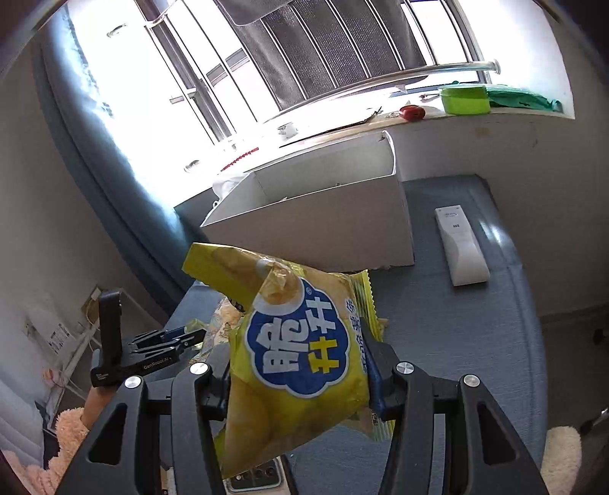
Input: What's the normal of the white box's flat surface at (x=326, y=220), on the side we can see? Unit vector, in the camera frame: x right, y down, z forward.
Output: [-0.28, 0.64, -0.72]
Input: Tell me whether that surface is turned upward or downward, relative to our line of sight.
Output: down
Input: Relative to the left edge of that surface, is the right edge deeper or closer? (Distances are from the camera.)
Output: closer
